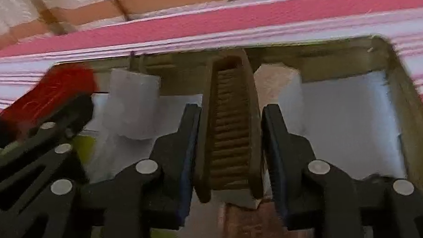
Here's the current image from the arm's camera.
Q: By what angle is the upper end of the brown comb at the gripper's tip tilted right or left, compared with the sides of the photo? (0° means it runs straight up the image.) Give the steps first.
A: Ends: upper <228, 50>; lower <230, 203>
Result: 1° left
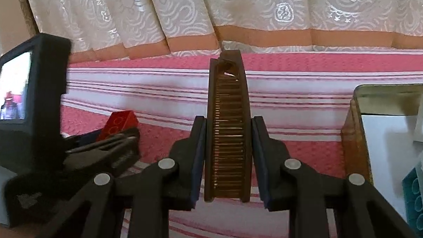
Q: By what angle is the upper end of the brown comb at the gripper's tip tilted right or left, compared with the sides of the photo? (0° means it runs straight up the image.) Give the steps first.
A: Ends: upper <229, 50>; lower <227, 202>
Result: 0°
